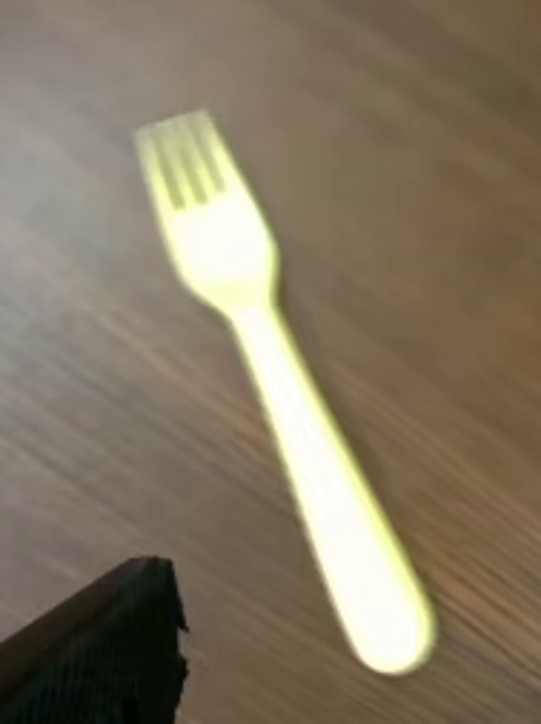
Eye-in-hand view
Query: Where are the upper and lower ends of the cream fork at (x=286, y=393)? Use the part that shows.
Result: (x=167, y=119) and (x=409, y=670)
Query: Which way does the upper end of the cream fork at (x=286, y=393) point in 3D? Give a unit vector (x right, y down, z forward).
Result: (-0.40, -0.91, 0.14)
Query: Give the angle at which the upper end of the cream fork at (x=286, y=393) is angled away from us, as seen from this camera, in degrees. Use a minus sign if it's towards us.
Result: 7
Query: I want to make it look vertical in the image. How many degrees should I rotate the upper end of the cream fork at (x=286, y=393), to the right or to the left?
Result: Turn it 24 degrees right.
